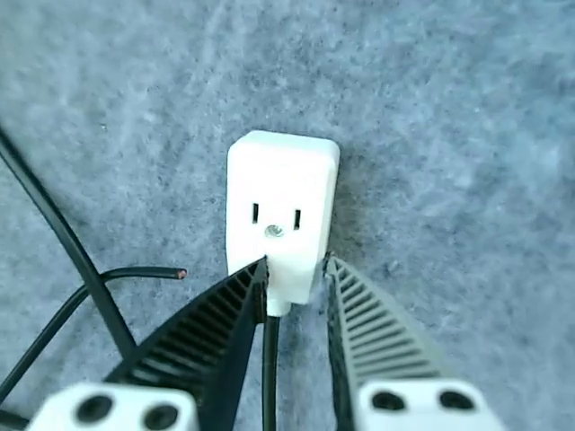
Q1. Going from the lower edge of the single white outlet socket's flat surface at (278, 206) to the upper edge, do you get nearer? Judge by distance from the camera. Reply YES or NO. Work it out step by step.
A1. Normal (right, down, forward): (-0.18, 0.40, -0.90)
Result: YES

